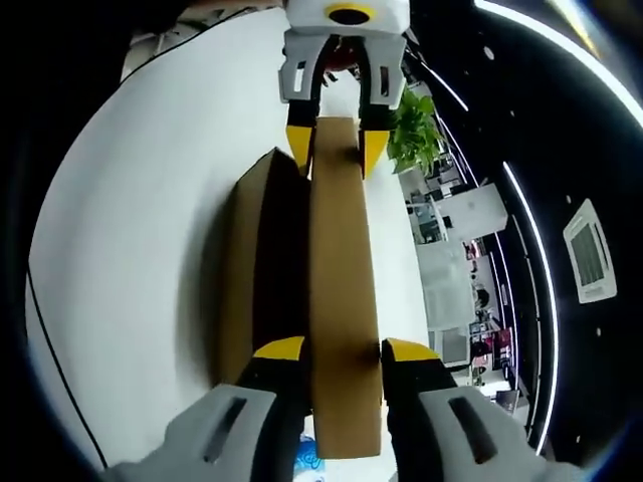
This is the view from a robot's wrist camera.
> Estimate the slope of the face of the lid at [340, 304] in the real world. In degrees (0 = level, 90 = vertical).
49 degrees
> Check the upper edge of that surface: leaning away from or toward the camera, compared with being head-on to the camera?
away
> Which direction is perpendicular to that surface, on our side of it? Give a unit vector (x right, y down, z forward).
x=-0.01, y=-0.45, z=-0.89
